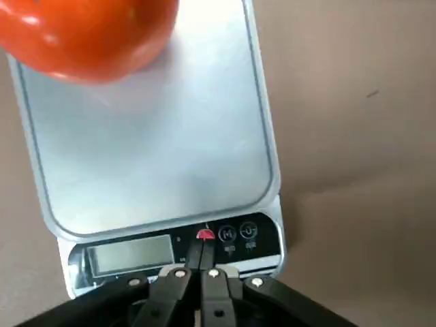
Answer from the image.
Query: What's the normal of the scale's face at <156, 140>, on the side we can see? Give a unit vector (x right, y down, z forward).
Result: [0.06, 0.03, -1.00]
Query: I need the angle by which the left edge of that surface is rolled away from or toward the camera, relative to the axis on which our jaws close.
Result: 5° toward.
